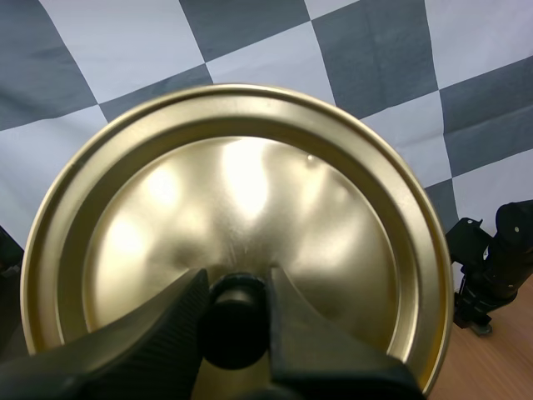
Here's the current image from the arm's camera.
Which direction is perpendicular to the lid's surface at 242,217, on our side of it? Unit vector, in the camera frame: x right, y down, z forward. [-0.01, -0.03, -1.00]
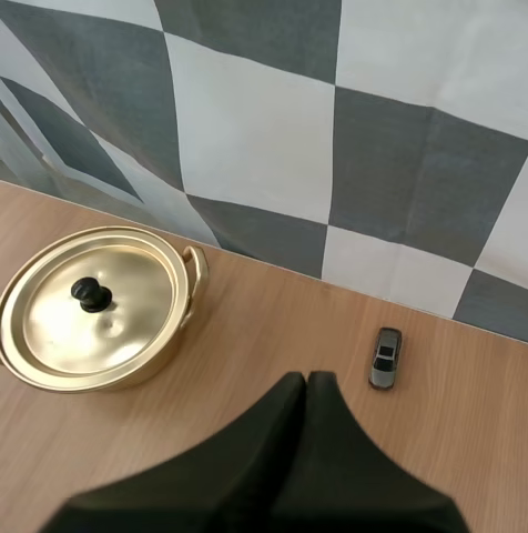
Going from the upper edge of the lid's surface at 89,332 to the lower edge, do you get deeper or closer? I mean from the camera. closer
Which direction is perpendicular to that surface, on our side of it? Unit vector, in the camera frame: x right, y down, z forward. [-0.06, -0.55, -0.83]
